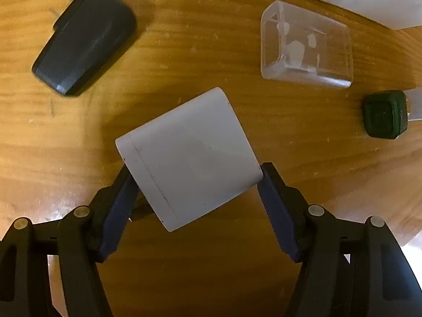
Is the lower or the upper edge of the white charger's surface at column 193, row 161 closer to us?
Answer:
Upper
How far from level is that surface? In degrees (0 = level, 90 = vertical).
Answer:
4 deg
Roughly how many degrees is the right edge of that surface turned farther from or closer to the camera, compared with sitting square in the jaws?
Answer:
6 deg farther
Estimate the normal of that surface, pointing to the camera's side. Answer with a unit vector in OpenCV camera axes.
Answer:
x=0.19, y=0.16, z=-0.97
